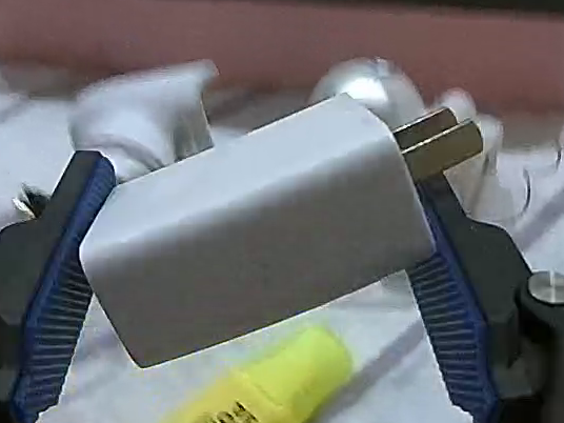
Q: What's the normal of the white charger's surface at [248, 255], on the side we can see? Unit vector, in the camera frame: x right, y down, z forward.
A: [0.18, 0.33, -0.93]
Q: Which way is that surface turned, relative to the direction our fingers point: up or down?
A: Up.
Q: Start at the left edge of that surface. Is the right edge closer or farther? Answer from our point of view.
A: Farther.
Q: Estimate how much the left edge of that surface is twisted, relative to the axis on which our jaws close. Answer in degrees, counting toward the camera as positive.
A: 8
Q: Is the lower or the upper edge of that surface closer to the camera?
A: Upper.
